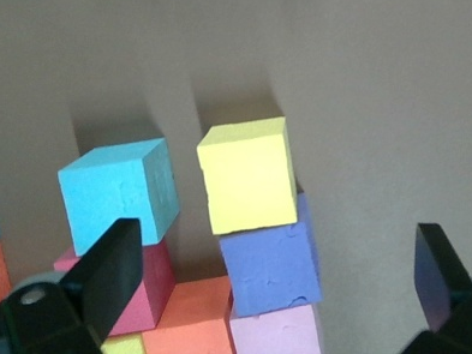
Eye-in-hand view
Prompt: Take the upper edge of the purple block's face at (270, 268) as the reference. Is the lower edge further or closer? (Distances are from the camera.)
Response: Further

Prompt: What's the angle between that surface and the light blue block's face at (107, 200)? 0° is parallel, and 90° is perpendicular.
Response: 1 degree

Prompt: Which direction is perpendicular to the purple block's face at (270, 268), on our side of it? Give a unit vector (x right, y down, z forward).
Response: x=-0.10, y=0.32, z=-0.94

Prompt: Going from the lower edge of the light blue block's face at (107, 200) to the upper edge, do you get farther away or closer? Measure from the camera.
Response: Closer

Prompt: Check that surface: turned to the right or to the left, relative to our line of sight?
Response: Left

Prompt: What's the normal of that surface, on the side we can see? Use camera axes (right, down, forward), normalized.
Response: x=-0.10, y=0.30, z=-0.95

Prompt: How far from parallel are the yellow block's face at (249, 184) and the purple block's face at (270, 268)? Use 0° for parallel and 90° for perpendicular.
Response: 1 degree

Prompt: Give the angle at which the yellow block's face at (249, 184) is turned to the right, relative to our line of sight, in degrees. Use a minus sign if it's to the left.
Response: -5

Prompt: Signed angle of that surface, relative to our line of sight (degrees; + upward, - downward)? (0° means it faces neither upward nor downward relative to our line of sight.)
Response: -20

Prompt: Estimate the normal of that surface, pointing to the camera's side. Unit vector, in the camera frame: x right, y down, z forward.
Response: x=-0.12, y=0.33, z=-0.94

